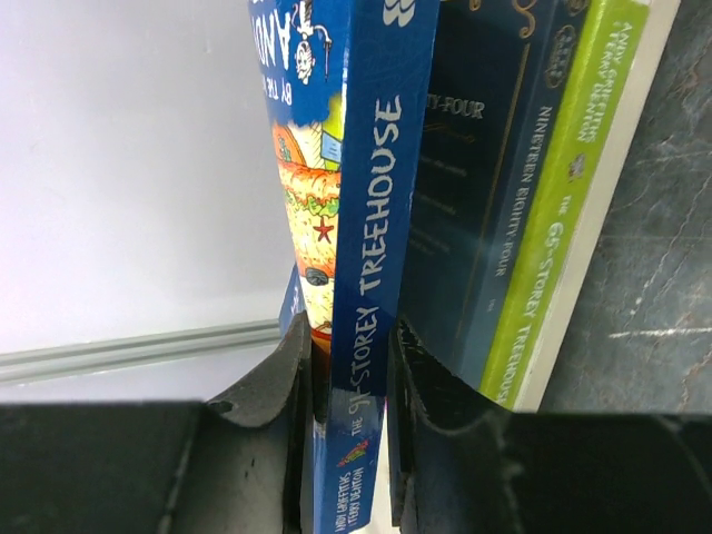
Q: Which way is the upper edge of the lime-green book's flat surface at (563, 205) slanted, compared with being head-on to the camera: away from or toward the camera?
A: toward
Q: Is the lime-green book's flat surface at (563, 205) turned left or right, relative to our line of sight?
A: right
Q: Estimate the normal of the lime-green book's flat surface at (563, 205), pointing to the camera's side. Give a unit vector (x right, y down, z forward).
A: (0.37, 0.42, -0.83)
